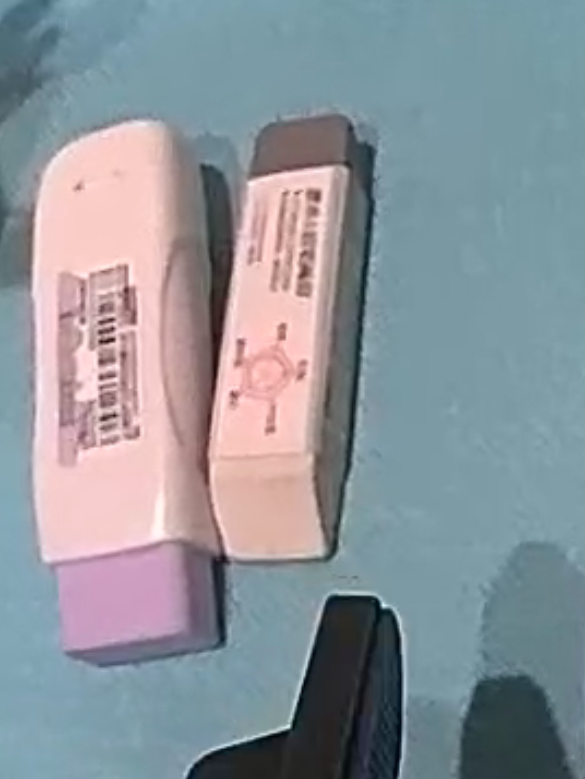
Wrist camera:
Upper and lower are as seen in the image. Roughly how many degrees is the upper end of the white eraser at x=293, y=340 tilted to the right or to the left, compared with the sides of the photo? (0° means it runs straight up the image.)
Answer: 5 degrees right
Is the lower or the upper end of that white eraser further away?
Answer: upper
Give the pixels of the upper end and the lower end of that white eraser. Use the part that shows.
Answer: x=313, y=113 and x=277, y=567
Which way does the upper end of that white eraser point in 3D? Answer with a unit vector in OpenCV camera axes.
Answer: x=0.07, y=-0.92, z=0.38
